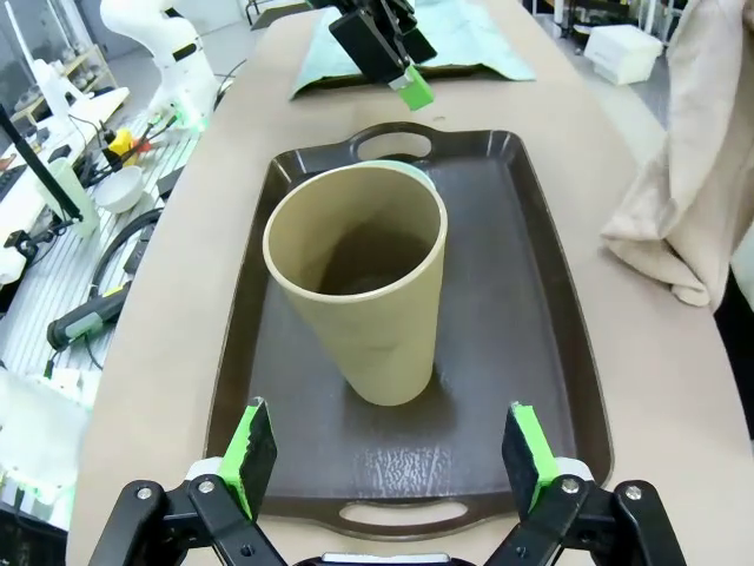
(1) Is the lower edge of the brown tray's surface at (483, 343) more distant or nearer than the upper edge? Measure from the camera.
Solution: nearer
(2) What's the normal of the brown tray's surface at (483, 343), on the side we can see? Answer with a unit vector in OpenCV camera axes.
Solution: x=-0.14, y=-0.58, z=-0.80
